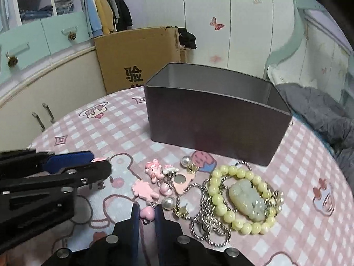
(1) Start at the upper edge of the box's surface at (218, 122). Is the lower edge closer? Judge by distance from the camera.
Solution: no
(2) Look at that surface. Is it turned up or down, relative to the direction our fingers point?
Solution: down
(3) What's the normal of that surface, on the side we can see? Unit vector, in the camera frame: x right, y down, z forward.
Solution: x=-0.25, y=0.60, z=-0.76
